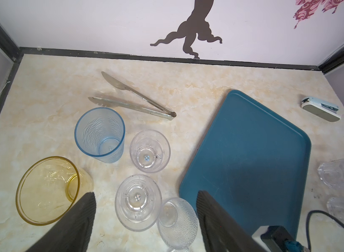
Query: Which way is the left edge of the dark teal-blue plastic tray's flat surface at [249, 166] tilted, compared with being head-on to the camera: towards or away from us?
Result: Towards
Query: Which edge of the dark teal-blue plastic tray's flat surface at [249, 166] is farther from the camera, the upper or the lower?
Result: Upper
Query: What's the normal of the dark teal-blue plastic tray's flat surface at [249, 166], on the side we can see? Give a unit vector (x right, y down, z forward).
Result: x=0.28, y=-0.36, z=-0.89
